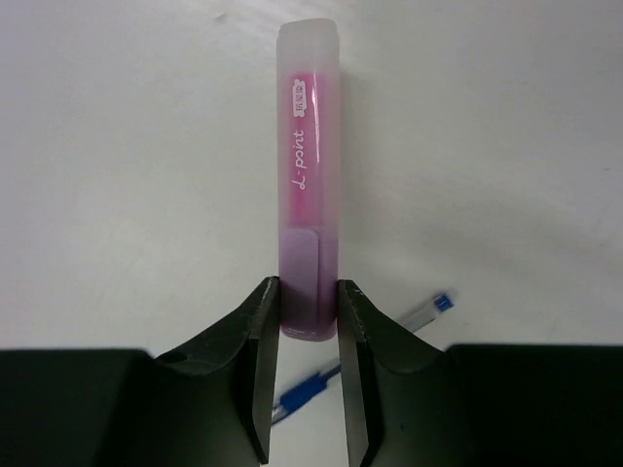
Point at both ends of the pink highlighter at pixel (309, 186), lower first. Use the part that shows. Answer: (314, 340) and (304, 19)
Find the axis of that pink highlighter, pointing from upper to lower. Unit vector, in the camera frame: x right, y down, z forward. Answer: [0.03, 0.99, 0.10]
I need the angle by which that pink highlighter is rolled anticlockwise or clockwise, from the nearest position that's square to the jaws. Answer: 2 degrees anticlockwise
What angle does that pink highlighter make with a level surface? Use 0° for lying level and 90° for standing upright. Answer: 11 degrees
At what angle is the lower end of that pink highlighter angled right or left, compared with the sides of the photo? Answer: 2 degrees right
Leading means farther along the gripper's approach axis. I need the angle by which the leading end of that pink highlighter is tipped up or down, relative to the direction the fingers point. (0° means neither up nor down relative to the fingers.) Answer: 47 degrees up
